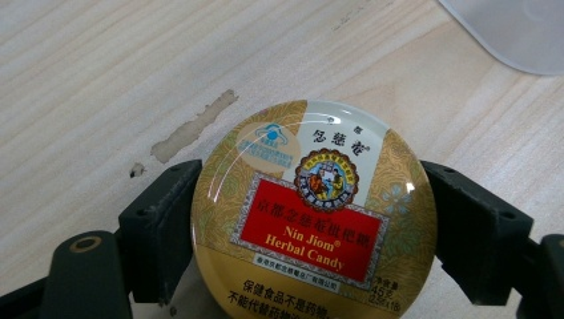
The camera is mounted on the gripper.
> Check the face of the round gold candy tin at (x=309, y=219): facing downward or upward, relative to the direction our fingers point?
upward
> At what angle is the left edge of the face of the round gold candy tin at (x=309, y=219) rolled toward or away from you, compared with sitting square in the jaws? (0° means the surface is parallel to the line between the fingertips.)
0 degrees
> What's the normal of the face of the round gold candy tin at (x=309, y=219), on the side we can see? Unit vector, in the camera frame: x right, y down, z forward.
(0.00, -0.15, -0.99)
